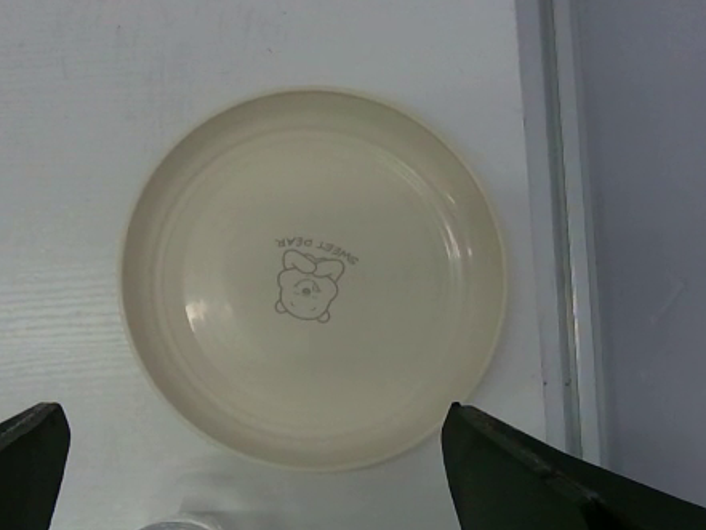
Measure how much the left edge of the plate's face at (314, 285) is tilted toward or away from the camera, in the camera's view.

Toward by 6 deg.

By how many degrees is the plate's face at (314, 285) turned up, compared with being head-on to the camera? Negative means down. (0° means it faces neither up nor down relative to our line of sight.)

9

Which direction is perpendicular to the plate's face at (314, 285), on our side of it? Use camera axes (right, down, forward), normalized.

[0.16, -0.19, -0.97]

